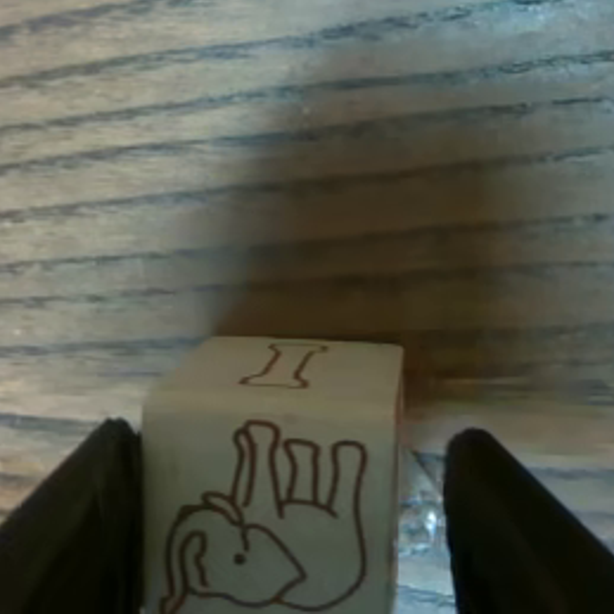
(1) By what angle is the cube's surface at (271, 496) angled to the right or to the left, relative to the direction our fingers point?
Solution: 7 deg to the left
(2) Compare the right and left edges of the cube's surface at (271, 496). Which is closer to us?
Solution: the right edge
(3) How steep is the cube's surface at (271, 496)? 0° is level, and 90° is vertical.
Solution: 9 deg
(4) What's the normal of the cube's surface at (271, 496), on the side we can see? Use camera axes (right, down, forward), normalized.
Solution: x=-0.12, y=0.06, z=-0.99
